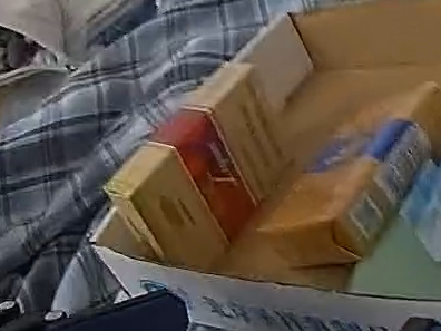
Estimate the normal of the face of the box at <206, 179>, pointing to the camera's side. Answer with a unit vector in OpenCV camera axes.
x=0.64, y=0.10, z=-0.76
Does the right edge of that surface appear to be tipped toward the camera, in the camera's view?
No.
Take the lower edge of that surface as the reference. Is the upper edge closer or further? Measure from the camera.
Closer.
